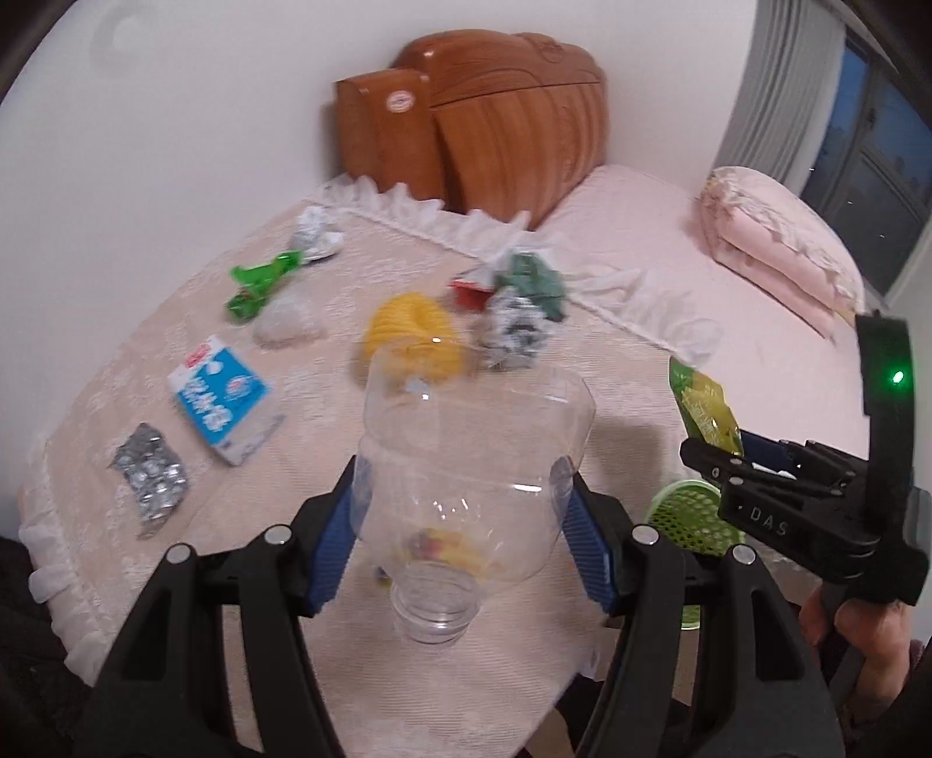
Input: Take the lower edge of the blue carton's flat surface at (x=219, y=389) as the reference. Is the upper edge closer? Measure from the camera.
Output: No
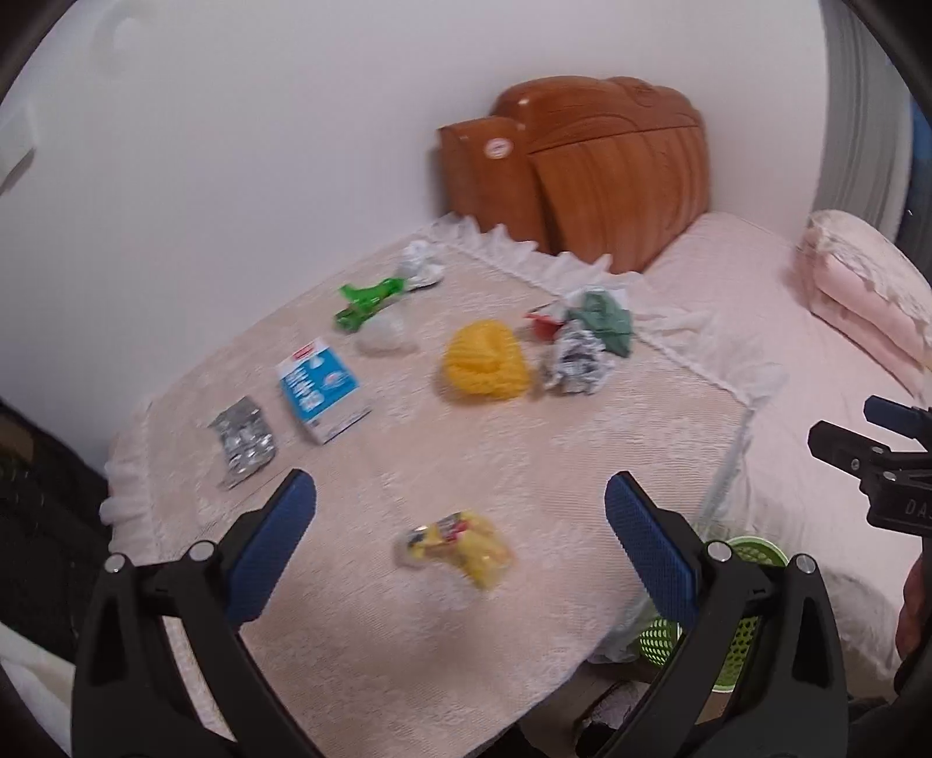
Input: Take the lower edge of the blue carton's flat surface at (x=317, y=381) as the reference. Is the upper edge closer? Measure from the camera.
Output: No
